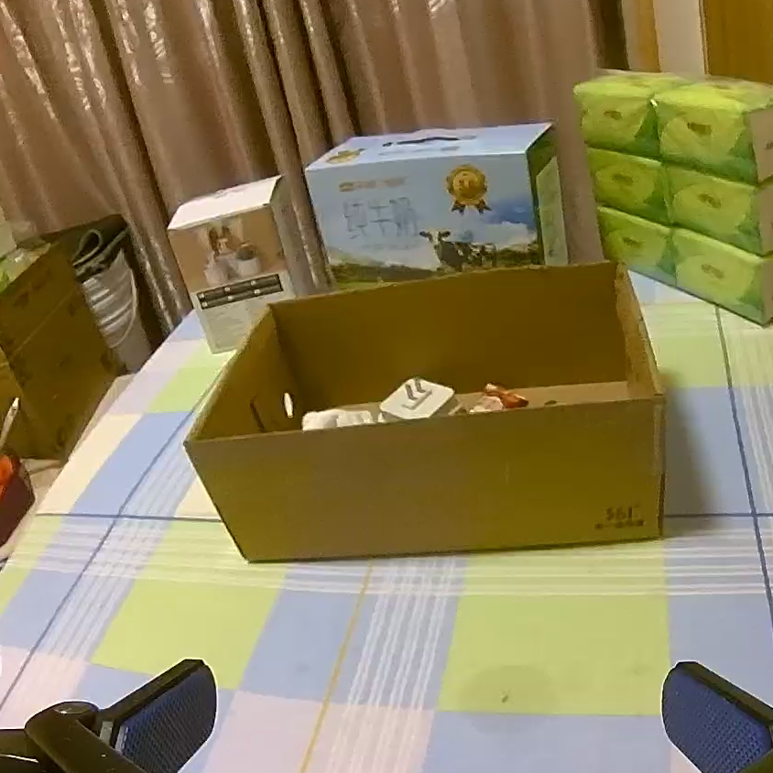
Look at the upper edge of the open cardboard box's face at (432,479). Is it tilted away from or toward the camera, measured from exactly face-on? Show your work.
Normal (right, down, forward): [-0.15, 0.57, -0.81]
Result: toward
